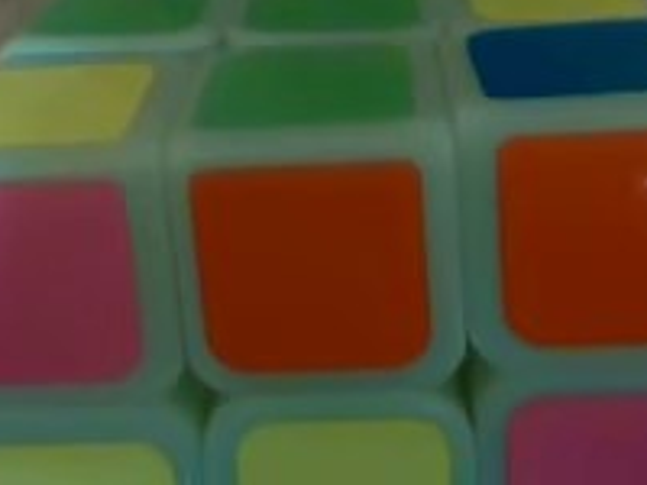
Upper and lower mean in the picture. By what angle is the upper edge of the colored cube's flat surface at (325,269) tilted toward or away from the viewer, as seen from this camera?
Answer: toward the viewer by 30 degrees
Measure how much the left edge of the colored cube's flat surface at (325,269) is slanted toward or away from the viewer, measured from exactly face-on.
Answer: 0 degrees
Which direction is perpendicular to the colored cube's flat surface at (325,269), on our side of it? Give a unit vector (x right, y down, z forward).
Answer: [0.00, 0.47, -0.88]
